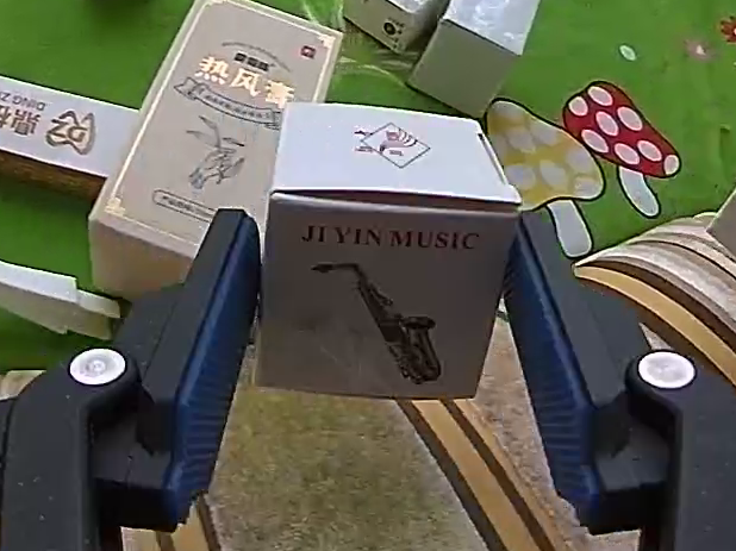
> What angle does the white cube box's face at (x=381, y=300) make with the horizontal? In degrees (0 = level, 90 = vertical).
57°
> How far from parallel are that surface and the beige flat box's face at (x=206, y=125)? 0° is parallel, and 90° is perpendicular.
56°
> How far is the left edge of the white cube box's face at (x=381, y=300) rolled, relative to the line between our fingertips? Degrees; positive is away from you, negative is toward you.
-2
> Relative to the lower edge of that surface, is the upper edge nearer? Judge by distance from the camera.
yes
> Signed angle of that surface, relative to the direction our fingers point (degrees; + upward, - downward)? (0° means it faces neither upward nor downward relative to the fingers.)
2
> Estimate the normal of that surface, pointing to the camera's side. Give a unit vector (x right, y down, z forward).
(0.04, 0.53, -0.85)
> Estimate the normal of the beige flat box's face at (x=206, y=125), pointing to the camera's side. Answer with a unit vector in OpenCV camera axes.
(0.29, -0.38, -0.88)
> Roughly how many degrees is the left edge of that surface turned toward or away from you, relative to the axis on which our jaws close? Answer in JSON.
{"direction": "toward", "degrees": 17}
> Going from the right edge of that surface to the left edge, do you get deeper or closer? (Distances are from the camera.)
closer
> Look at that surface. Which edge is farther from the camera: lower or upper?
upper
